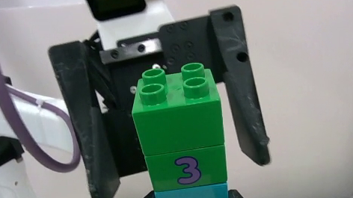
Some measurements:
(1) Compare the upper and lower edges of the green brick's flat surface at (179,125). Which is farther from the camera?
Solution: Lower
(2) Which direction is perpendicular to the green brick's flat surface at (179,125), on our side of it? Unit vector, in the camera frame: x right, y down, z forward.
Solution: (0.00, 0.44, -0.90)
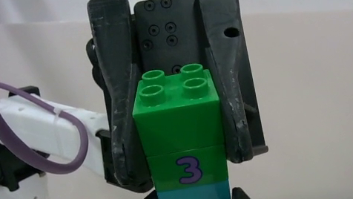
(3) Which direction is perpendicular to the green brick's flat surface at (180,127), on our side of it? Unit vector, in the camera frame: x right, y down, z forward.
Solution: (-0.01, 0.30, -0.95)
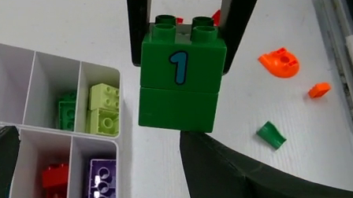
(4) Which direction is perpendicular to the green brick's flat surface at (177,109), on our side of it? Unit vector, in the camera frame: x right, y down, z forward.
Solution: (-0.01, 0.45, -0.89)
